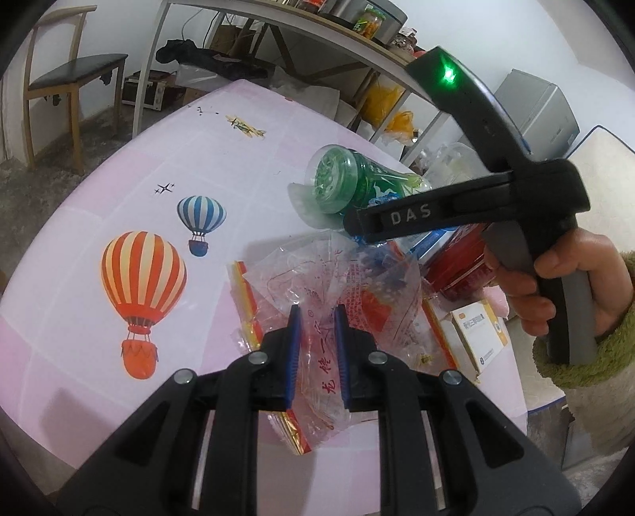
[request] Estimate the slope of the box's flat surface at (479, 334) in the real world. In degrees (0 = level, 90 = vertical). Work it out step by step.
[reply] Normal (right, down, forward): (0.45, -0.60, -0.67)
Up: (0.45, -0.59, -0.66)
Result: 0°.
